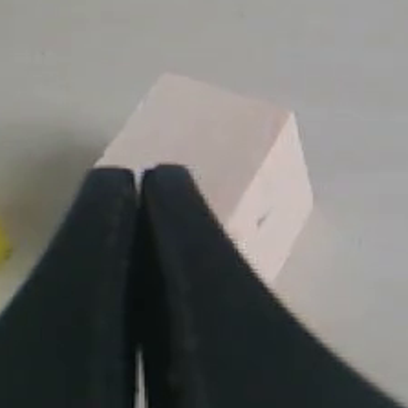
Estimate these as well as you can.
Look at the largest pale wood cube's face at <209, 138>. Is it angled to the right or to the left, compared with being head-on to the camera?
to the left
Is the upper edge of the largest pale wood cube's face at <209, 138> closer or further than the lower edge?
further
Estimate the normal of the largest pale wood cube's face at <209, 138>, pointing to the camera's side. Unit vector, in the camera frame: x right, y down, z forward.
x=-0.24, y=-0.57, z=-0.79
